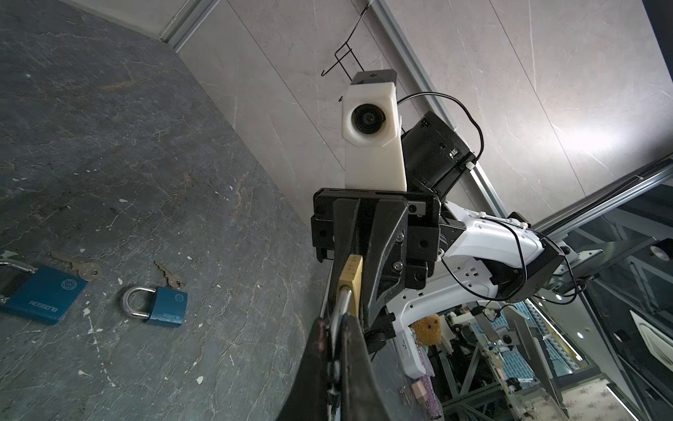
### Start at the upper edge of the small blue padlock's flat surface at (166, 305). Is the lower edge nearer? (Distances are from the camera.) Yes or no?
yes

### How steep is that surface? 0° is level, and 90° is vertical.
4°

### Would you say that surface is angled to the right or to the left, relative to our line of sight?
right

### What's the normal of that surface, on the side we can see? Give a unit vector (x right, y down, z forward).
x=0.75, y=-0.56, z=-0.34

